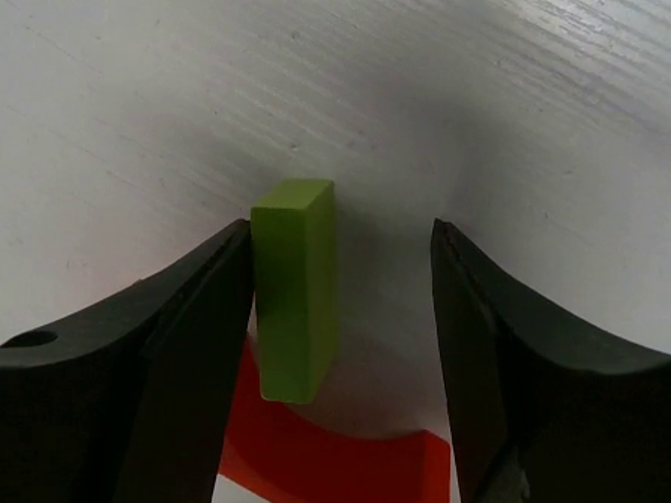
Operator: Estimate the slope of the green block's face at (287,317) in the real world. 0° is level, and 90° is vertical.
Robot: 6°
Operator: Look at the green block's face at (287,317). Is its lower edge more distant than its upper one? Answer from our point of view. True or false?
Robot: true
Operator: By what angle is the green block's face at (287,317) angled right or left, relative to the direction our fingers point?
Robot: left by 15°
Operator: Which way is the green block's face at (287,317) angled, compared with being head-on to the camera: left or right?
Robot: left
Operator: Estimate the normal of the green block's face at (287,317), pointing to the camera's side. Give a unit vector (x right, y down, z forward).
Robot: [-0.26, 0.32, -0.91]
